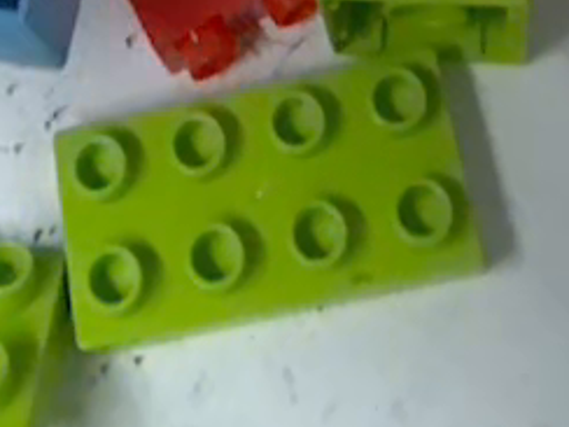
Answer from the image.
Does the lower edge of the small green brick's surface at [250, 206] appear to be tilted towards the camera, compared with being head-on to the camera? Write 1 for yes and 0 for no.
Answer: 1
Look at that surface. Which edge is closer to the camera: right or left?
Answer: the right edge
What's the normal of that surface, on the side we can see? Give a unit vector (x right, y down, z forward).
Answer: [-0.12, -0.17, -0.98]
